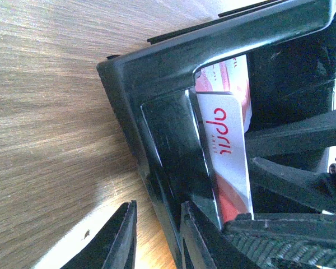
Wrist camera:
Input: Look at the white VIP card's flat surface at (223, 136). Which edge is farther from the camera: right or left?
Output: Left
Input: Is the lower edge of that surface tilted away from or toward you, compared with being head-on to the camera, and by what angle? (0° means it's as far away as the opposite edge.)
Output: 35 degrees away
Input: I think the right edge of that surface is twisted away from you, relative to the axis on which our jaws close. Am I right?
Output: No
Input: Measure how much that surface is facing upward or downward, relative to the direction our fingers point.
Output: 13 degrees down
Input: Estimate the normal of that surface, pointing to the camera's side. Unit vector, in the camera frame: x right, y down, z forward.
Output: [-0.48, 0.54, -0.69]
